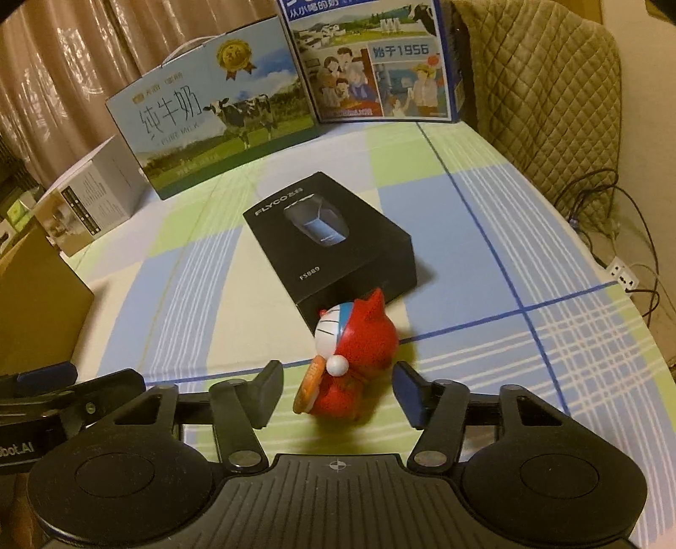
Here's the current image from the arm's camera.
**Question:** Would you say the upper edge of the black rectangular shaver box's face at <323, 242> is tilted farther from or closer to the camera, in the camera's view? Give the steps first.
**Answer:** Normal (right, down, forward): x=-0.26, y=-0.65, z=-0.71
Result: farther

